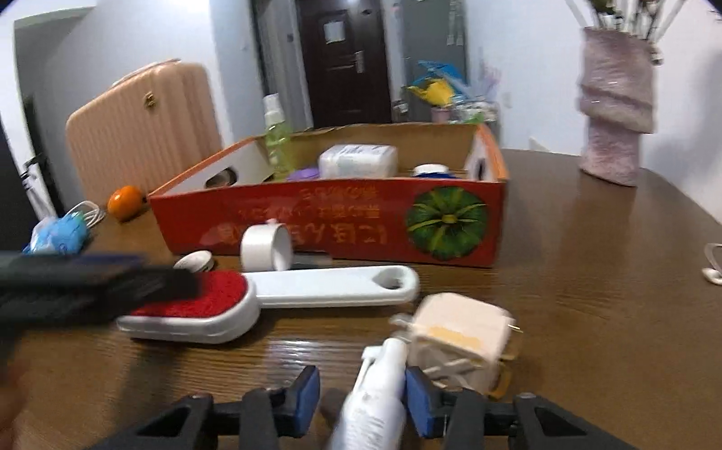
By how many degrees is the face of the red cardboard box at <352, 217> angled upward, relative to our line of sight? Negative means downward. -30
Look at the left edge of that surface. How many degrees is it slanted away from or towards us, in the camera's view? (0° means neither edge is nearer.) Away from us by 17 degrees.
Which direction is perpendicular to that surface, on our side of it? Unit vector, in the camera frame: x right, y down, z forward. (-0.24, 0.49, -0.84)
